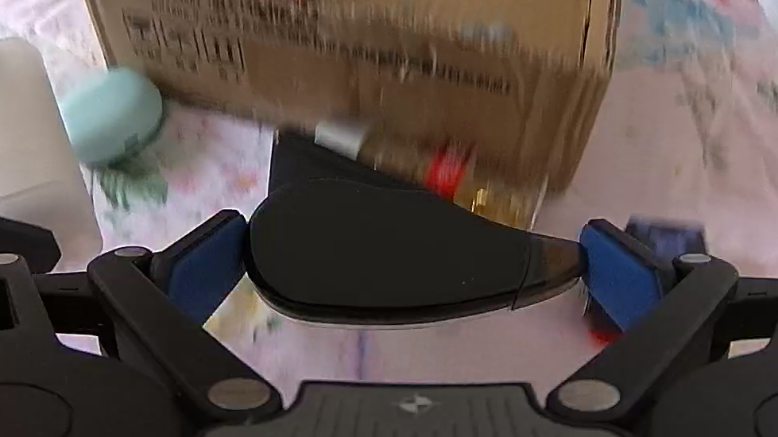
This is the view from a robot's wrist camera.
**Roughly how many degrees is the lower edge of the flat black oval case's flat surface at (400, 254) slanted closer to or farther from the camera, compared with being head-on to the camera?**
Closer by 26°.

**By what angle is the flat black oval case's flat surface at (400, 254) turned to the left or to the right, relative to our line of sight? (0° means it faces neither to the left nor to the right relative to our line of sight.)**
Right by 5°.

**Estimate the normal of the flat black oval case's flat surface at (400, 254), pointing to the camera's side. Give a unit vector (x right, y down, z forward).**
[0.06, -0.49, -0.87]

